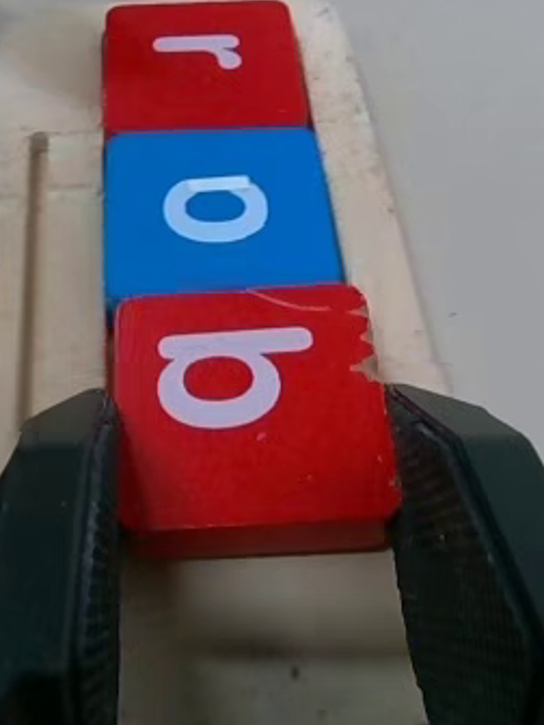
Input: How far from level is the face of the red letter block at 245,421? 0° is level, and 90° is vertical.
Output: 3°
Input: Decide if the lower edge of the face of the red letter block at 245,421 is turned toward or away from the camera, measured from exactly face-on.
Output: toward
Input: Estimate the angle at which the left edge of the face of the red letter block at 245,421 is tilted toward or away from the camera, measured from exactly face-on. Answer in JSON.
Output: {"direction": "toward", "degrees": 2}
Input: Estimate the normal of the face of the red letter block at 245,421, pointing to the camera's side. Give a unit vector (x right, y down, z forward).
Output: (0.05, -0.55, -0.83)
